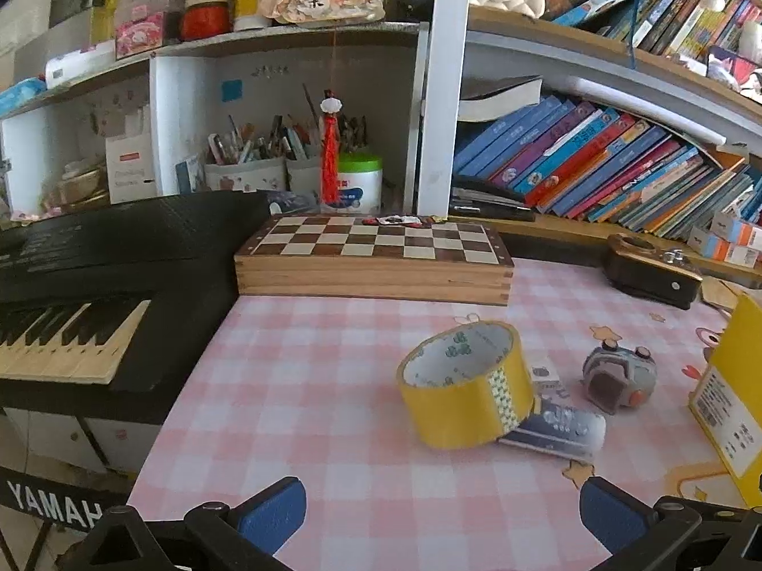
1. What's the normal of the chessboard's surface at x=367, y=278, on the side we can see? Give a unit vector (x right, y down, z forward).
(-0.06, 0.36, -0.93)
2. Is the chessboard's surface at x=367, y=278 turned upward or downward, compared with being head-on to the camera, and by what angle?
down by 20°
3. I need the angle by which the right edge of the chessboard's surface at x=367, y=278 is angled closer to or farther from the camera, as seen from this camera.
closer by 6°
